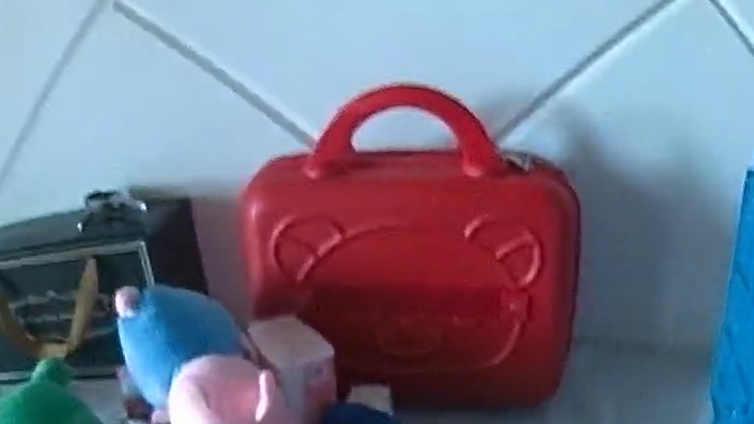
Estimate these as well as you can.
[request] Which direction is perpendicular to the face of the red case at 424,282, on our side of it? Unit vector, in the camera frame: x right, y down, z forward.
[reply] [-0.12, 0.26, -0.96]
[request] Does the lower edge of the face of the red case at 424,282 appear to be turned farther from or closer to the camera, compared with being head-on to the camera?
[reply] farther
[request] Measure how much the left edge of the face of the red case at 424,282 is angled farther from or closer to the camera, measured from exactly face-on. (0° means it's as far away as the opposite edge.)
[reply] 4 degrees farther
